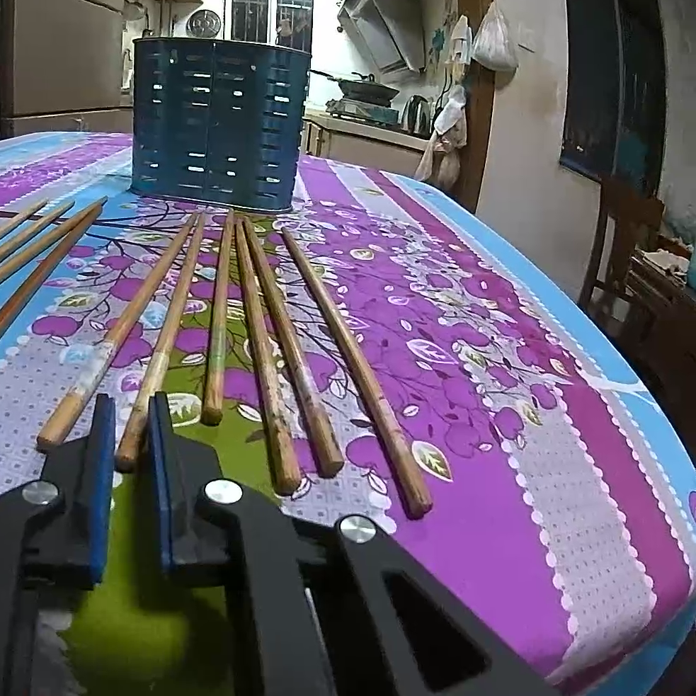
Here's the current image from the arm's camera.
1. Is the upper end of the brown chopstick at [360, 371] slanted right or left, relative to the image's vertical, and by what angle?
Left by 26 degrees
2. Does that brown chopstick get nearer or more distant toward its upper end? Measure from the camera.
More distant
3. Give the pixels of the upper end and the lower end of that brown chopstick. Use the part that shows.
[282, 231] and [423, 516]
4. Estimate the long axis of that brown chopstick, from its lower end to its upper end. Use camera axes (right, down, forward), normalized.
[-0.31, -0.55, 0.77]
